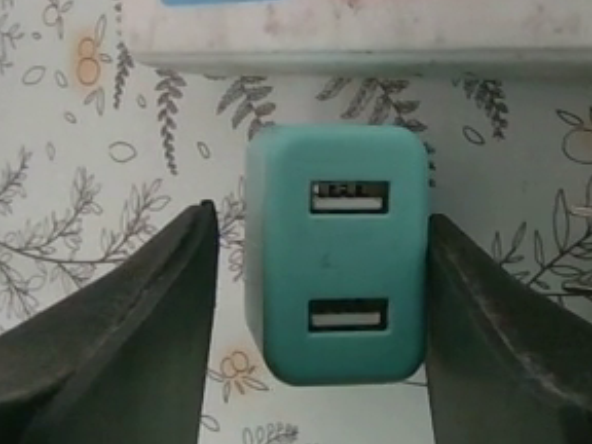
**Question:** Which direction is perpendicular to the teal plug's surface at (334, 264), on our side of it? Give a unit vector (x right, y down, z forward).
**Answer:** x=0.07, y=0.16, z=-0.99

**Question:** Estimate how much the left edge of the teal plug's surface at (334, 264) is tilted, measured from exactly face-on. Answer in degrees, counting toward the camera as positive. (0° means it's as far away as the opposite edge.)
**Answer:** 7

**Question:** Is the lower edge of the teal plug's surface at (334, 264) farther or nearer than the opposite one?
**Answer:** farther

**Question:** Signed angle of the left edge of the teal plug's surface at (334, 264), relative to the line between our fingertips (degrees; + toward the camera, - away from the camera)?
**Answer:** 6

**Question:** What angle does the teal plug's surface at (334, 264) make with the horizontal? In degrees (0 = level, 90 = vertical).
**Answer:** 41 degrees

